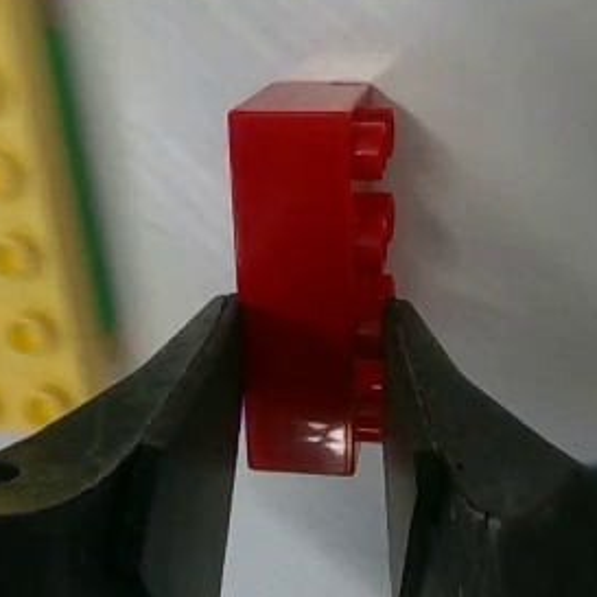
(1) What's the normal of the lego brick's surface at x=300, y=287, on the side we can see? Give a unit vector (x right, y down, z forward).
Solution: x=-0.17, y=0.40, z=-0.90
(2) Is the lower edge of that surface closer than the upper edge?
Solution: No.
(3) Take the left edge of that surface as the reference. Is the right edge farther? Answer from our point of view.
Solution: No.
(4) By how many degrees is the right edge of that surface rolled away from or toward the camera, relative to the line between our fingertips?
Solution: Toward the camera by 7°.
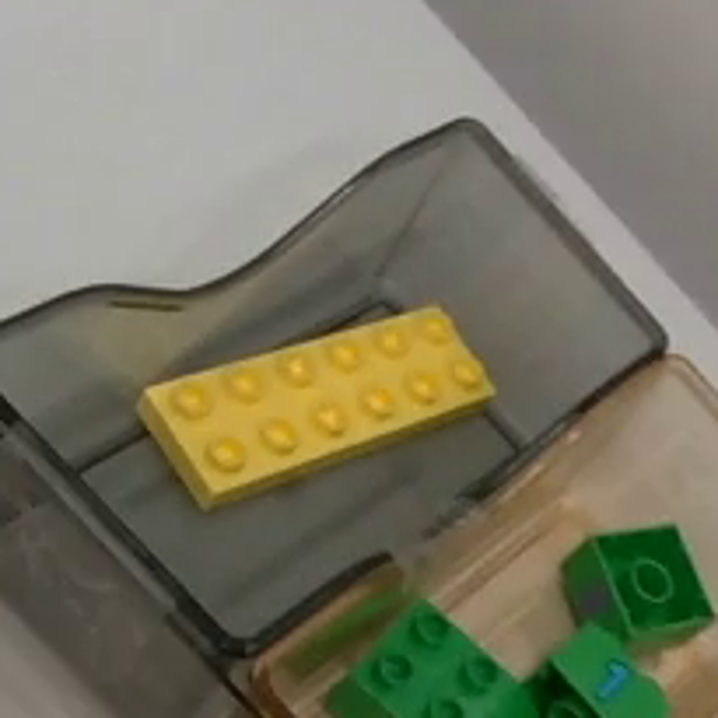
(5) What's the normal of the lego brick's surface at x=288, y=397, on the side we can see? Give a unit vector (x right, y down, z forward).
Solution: x=0.38, y=-0.53, z=-0.76
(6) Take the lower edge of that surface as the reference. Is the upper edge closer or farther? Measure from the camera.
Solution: Farther.
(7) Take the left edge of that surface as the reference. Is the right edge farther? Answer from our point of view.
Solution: Yes.
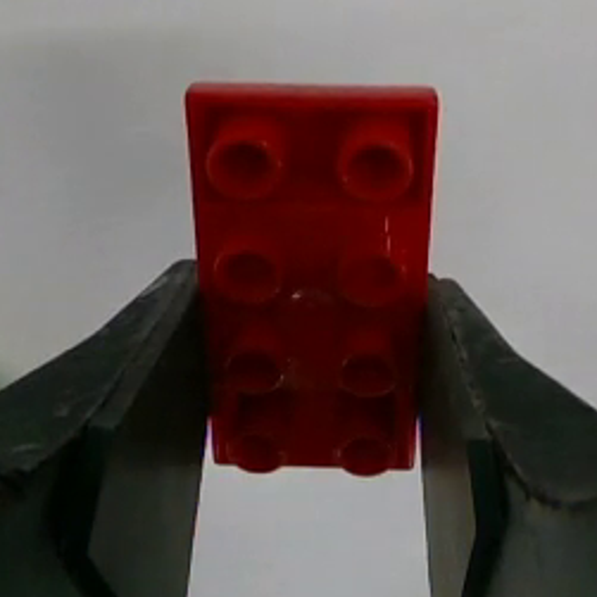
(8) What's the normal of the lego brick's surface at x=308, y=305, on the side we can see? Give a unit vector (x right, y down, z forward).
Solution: x=-0.03, y=0.55, z=-0.84
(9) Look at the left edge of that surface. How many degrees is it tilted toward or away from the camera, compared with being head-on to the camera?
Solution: Away from the camera by 1°.
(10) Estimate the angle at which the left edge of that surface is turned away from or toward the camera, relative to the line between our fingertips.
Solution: Toward the camera by 2°.
